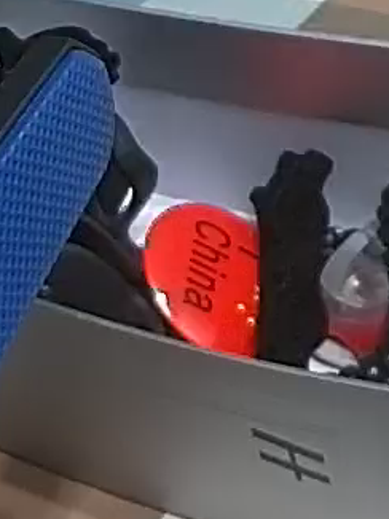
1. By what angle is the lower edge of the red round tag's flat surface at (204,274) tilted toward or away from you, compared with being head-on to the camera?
toward me by 29°
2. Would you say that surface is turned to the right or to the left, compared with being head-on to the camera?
to the right
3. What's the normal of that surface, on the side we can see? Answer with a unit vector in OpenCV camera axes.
[0.44, -0.45, -0.78]
